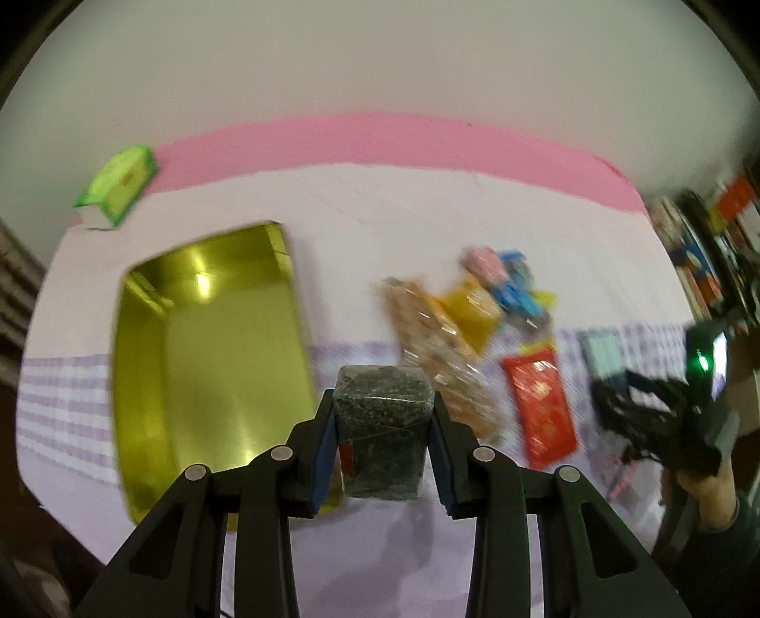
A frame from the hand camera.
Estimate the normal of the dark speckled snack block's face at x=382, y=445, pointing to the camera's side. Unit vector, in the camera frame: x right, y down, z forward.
[-0.05, 0.20, -0.98]
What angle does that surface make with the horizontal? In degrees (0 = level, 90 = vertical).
41°
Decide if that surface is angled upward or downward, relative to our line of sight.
down
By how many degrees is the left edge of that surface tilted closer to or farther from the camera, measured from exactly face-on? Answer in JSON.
{"direction": "farther", "degrees": 3}
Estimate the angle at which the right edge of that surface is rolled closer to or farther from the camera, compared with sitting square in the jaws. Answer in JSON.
{"direction": "closer", "degrees": 3}
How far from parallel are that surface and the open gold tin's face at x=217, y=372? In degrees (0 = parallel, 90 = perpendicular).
41°
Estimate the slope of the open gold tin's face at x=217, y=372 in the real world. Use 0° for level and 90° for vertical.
1°
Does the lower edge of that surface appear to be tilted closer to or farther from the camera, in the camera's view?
closer
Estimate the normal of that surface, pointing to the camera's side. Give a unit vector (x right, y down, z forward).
[0.12, -0.47, -0.88]
